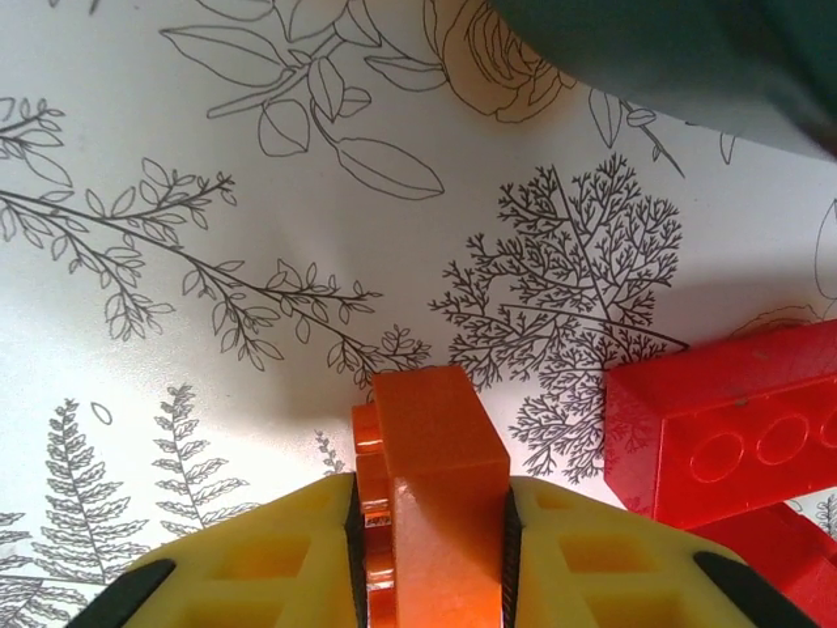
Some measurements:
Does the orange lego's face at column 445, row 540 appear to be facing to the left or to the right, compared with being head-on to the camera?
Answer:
Right
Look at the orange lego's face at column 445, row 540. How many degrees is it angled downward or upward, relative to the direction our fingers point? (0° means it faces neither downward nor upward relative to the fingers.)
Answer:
7 deg up
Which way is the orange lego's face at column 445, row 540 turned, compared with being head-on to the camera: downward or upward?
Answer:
Down
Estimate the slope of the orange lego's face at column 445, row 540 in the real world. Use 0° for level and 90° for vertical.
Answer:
3 deg
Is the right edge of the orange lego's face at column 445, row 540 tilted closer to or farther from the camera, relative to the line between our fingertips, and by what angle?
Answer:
11 deg farther
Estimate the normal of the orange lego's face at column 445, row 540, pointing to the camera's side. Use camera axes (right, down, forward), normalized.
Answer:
(0.18, 0.32, -0.93)
